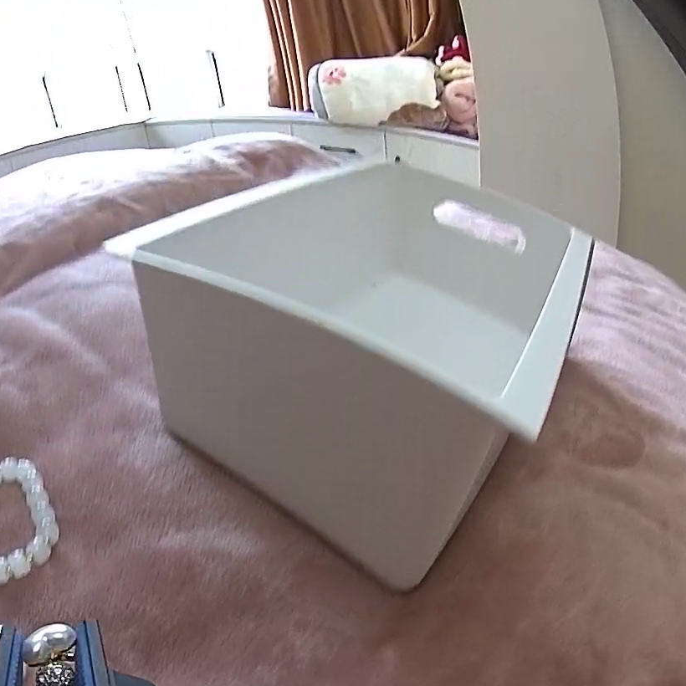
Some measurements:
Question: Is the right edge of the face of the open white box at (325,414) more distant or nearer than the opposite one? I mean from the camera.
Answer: Nearer.

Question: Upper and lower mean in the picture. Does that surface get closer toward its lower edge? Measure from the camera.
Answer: No.

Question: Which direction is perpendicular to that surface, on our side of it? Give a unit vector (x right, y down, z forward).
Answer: (-0.51, 0.41, -0.75)

